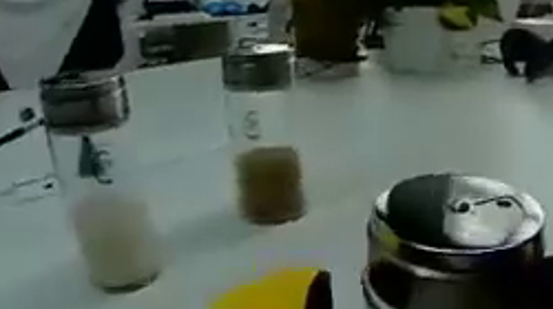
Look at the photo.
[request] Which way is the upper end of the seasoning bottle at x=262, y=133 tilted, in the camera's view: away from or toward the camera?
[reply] Toward.
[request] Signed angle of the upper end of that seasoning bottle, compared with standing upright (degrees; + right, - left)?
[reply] 0
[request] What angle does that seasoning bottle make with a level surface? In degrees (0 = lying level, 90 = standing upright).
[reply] 90 deg.
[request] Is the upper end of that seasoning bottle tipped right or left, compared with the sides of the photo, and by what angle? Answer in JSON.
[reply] {"direction": "left", "degrees": 5}
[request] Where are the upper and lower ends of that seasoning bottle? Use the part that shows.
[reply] x=256, y=42 and x=272, y=224
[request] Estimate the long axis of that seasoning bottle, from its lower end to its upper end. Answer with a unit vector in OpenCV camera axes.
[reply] [-0.07, -0.94, -0.35]
